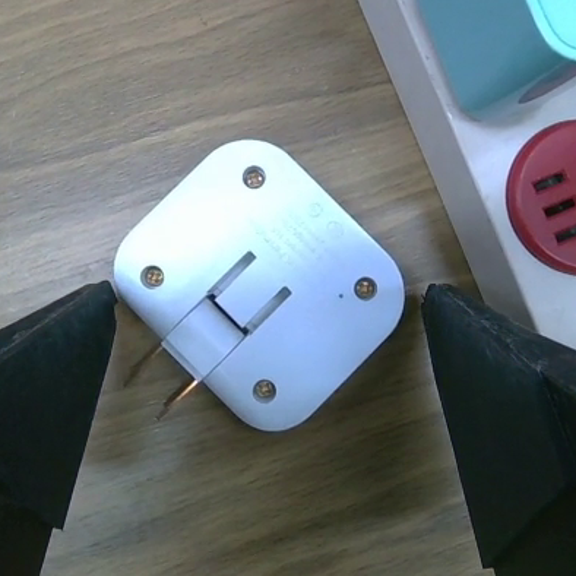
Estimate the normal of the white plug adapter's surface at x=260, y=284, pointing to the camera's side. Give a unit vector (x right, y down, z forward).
(0.03, 0.03, -1.00)

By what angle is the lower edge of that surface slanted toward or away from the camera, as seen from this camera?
away by 1°

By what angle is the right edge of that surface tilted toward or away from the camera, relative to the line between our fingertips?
away by 2°

